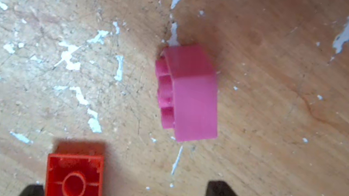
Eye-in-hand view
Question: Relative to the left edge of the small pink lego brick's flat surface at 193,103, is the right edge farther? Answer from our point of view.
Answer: yes

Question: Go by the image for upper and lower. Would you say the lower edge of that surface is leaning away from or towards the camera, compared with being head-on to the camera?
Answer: away

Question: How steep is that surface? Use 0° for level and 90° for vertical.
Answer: 1°

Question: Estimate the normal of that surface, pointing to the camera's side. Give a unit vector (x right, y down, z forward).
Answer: x=0.15, y=0.53, z=-0.83

